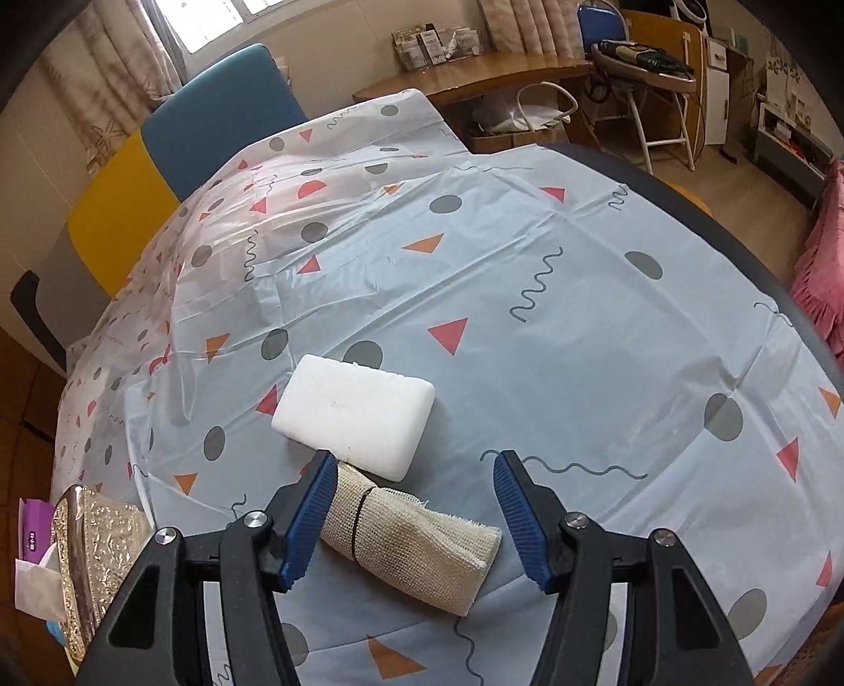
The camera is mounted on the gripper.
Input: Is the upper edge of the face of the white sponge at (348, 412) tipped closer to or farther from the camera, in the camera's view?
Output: Farther.
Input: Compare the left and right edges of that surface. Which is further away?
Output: Left.
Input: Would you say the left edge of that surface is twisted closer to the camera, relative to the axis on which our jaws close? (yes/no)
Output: No.
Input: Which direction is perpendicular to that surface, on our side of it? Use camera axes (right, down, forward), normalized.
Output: x=-0.29, y=-0.53, z=-0.80
